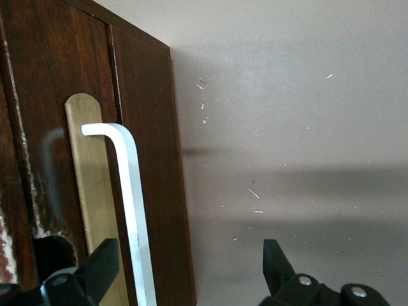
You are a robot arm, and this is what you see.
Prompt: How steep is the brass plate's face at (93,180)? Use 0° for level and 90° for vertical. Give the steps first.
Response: Normal (right, down, forward): (0.93, -0.07, -0.35)
Up: (-0.32, 0.14, -0.94)
Result: 89°

